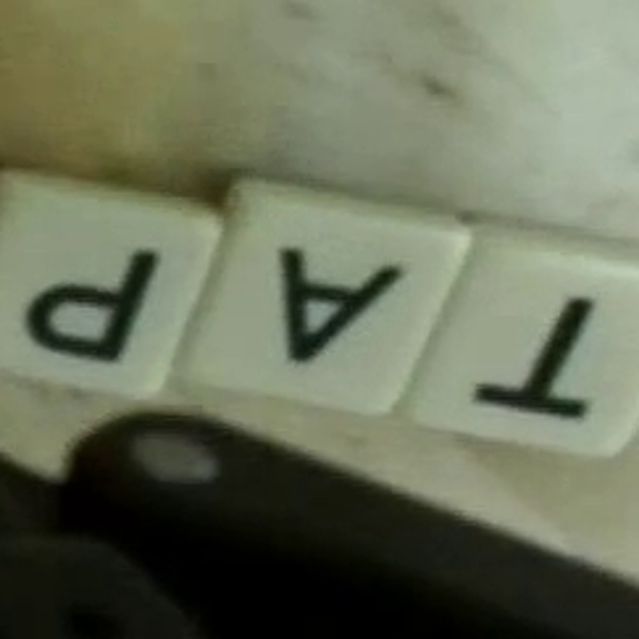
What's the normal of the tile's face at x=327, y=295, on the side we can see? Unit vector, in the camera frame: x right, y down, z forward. x=0.29, y=0.49, z=-0.82
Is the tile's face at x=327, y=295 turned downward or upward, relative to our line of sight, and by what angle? 30° down
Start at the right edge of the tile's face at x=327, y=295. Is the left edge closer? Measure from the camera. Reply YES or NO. YES
